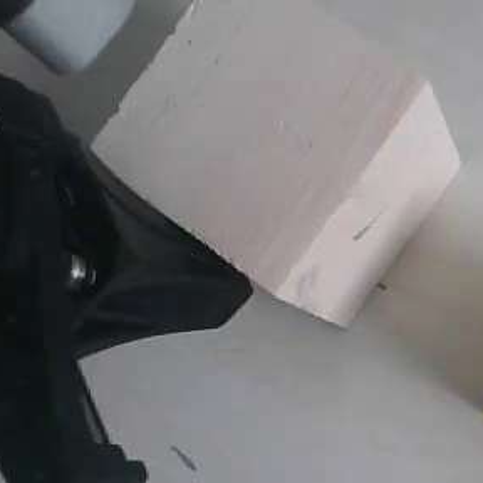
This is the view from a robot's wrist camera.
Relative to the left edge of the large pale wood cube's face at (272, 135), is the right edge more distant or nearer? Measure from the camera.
nearer
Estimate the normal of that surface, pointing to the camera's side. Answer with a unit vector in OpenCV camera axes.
[-0.39, -0.21, -0.90]
